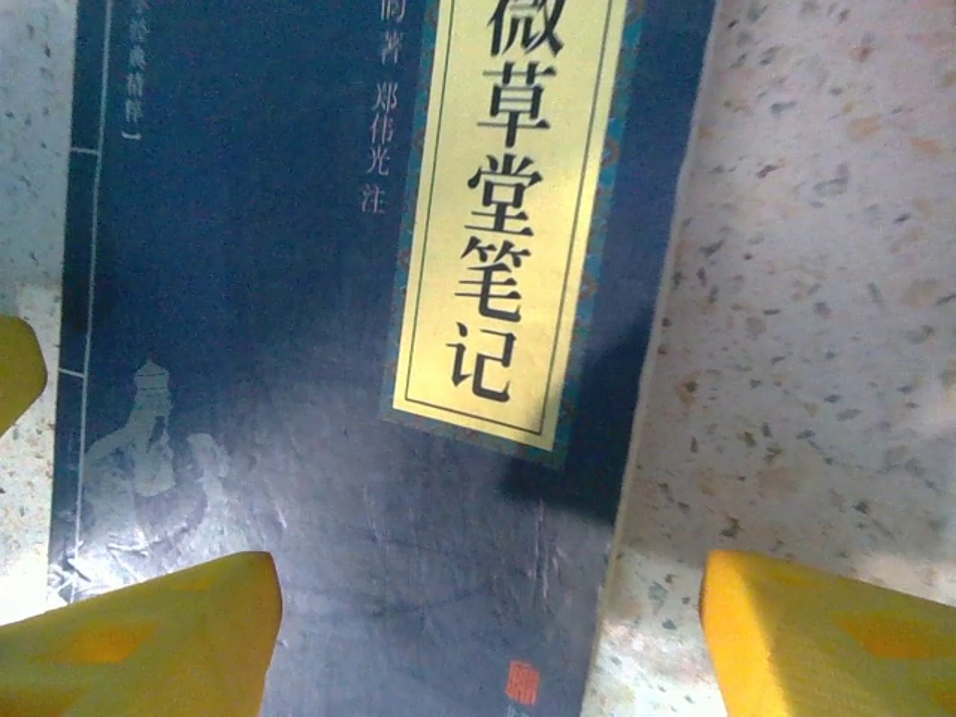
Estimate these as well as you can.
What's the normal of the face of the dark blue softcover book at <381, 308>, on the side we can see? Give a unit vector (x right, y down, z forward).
x=-0.35, y=0.12, z=-0.93
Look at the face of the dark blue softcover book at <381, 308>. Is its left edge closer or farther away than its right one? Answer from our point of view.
Farther away
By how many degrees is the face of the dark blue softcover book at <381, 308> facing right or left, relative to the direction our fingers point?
20 degrees left
